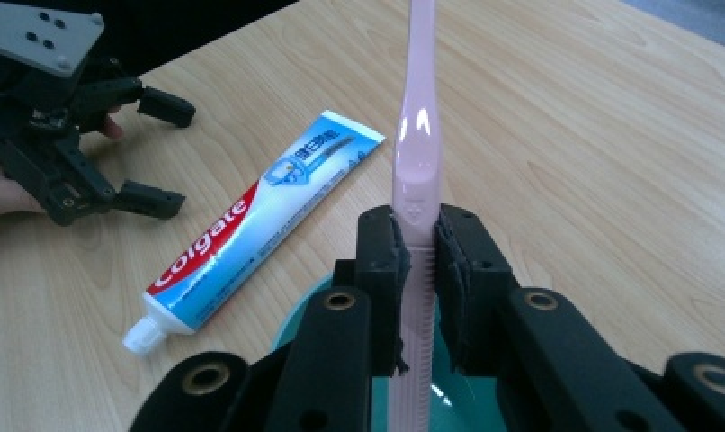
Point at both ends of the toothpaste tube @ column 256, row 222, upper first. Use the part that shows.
column 362, row 114 and column 132, row 351

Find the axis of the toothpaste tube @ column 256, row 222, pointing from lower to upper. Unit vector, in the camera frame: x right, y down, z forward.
[0.56, -0.70, 0.45]

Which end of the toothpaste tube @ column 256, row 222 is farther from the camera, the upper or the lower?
upper

